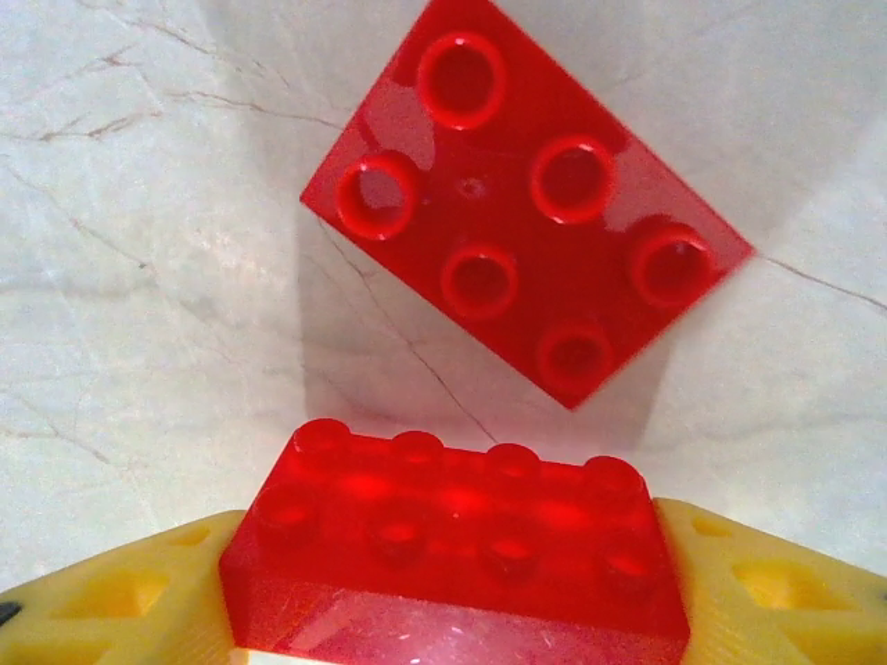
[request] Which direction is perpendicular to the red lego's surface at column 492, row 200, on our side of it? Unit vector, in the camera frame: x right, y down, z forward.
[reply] [-0.08, 0.42, -0.90]
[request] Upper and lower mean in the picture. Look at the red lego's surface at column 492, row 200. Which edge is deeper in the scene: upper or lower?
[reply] lower
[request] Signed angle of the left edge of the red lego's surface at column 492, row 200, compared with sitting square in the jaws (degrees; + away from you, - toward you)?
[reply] 5
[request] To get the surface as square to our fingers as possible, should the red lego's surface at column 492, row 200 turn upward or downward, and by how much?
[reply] turn it 1 degree down
